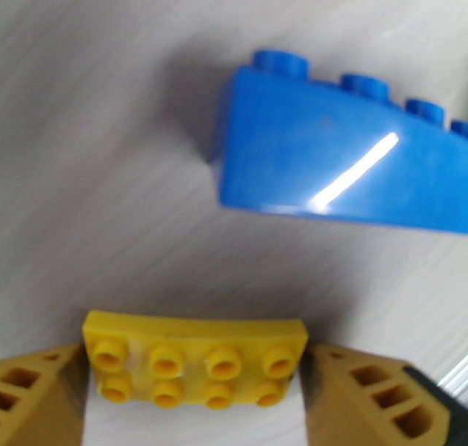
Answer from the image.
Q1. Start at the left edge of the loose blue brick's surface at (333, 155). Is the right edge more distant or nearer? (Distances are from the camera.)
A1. More distant.

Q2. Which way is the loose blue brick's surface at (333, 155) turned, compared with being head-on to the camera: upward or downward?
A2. Downward.

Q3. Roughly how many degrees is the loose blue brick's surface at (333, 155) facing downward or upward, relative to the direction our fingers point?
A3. 8 degrees upward.

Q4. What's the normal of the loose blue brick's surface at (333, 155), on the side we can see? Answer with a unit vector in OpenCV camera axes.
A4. (0.11, 0.36, -0.93)

